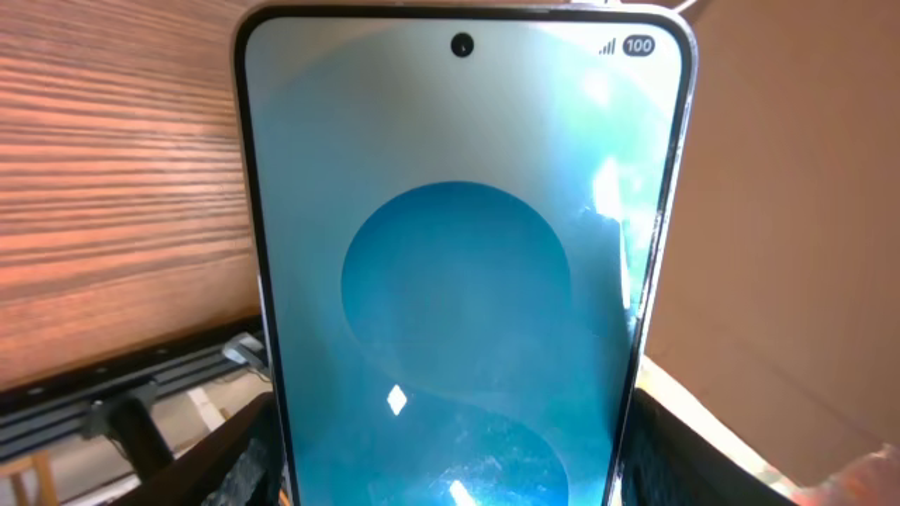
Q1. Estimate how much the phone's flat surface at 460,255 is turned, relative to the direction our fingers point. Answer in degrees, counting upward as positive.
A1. 7

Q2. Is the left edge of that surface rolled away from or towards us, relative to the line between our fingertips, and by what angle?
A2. 1 degree towards

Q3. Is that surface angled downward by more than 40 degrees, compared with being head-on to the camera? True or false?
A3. false

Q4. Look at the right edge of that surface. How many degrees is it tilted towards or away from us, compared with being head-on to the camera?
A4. 2 degrees away

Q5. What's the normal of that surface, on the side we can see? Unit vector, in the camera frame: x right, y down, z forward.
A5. (0.01, 0.32, -0.95)

